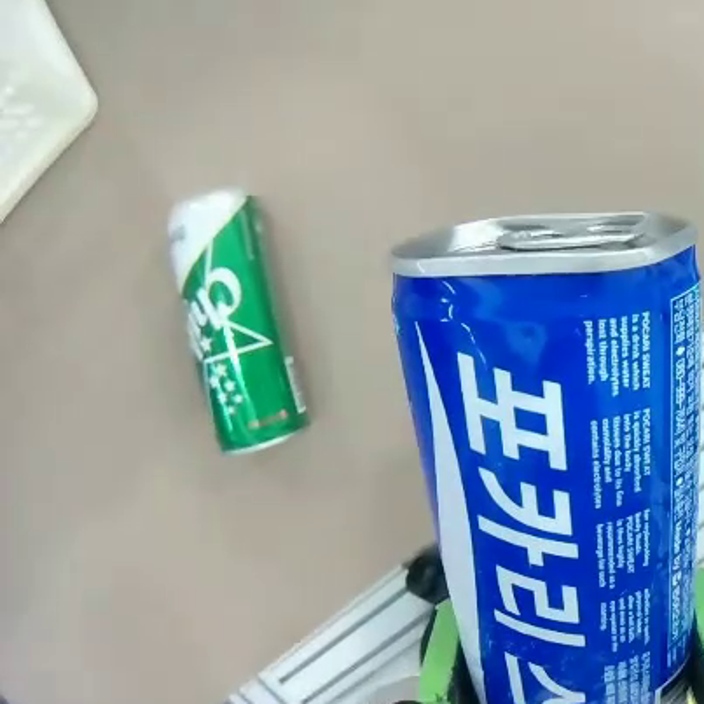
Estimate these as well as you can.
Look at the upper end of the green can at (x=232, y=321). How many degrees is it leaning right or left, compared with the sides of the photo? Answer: 14 degrees left
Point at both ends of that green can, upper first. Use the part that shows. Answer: (x=204, y=194) and (x=268, y=446)
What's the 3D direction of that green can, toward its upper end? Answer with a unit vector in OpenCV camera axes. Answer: (-0.26, -0.96, -0.07)
